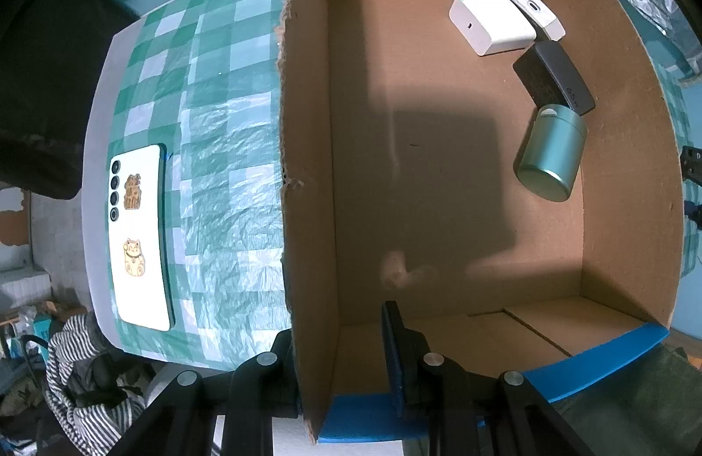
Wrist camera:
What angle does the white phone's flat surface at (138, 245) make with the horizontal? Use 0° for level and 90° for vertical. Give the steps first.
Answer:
Normal (right, down, forward): [0.01, 0.03, -1.00]
Up: [-0.03, 0.04, -1.00]
Result: 2 deg.
